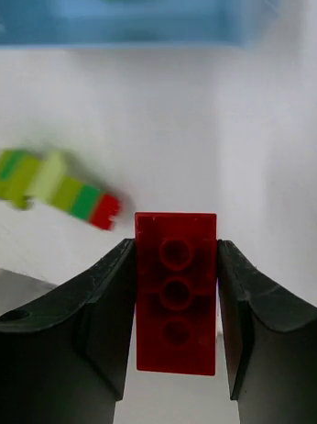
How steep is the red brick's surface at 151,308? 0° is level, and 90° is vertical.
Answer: 40 degrees
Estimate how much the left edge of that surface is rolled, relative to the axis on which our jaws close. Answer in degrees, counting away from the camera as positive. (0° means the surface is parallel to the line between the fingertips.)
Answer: 3
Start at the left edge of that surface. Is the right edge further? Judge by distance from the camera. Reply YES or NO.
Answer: NO
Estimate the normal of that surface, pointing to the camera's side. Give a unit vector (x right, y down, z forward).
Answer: x=-0.15, y=0.04, z=-0.99
